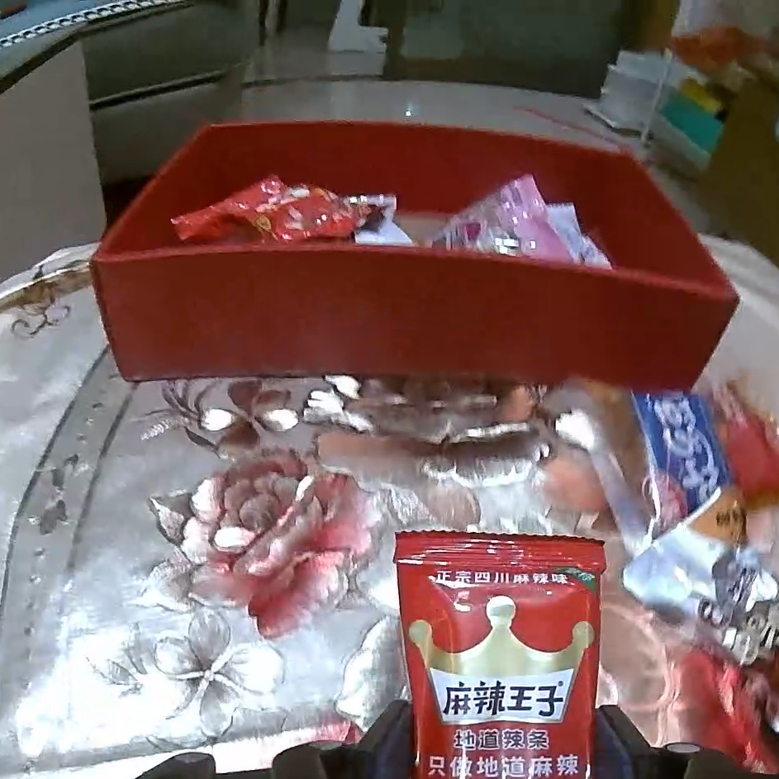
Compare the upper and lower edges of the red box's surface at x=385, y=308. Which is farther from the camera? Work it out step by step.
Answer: Normal (right, down, forward): x=0.00, y=0.66, z=-0.75
Result: lower
